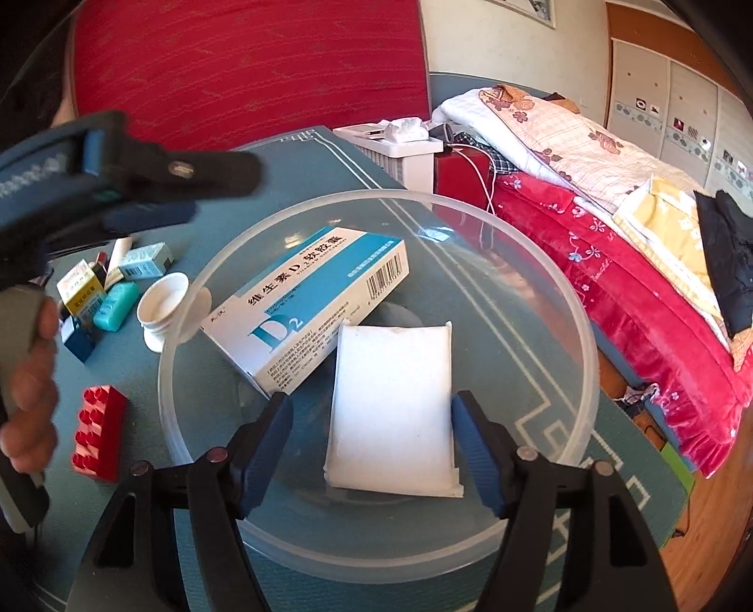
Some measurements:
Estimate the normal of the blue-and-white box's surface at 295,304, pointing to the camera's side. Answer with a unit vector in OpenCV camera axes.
[-0.10, -0.70, -0.71]
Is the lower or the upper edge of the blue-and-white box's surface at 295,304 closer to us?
lower
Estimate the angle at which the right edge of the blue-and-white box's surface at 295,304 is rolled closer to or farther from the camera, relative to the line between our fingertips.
closer by 7 degrees
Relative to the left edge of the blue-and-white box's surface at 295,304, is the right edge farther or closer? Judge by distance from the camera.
closer
